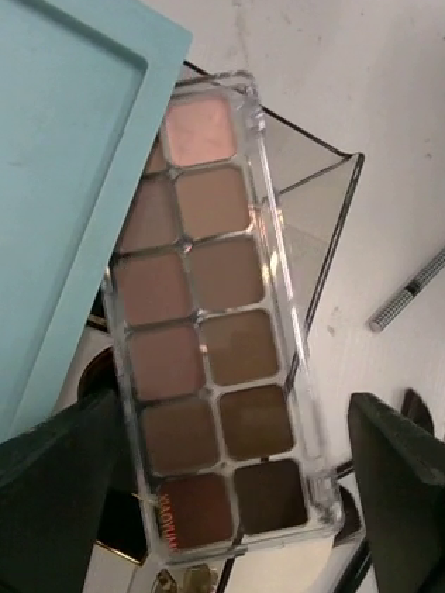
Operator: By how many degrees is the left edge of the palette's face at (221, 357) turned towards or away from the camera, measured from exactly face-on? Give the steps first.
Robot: Normal (right, down, forward): x=-0.04, y=-0.08, z=-1.00
Result: Away from the camera by 2 degrees.
